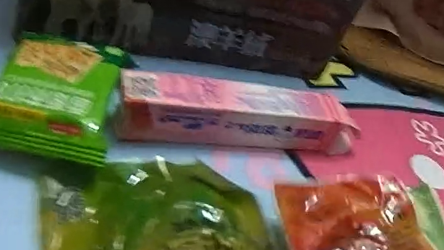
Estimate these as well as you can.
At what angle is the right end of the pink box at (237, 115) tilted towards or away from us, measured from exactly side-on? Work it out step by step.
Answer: Ends: right (358, 132); left (117, 102)
Axis, left to right (right, down, forward): [0.93, 0.11, 0.36]
Result: 25° away
